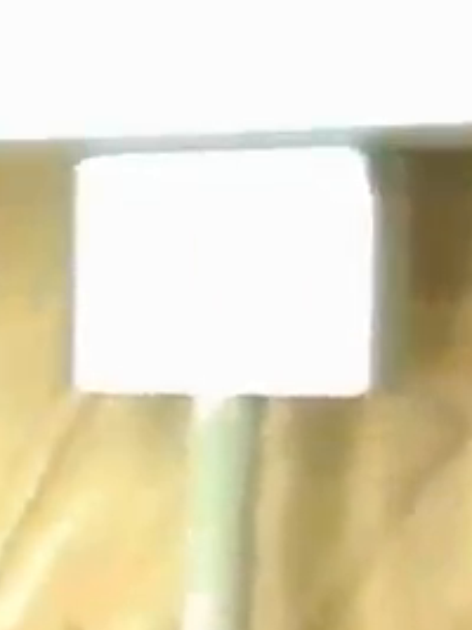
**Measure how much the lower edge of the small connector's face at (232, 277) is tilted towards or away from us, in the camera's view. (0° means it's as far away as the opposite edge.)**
3 degrees towards us

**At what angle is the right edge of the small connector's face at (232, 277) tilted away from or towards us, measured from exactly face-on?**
23 degrees towards us

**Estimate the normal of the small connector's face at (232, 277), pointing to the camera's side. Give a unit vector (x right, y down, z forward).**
[-0.38, -0.03, -0.92]

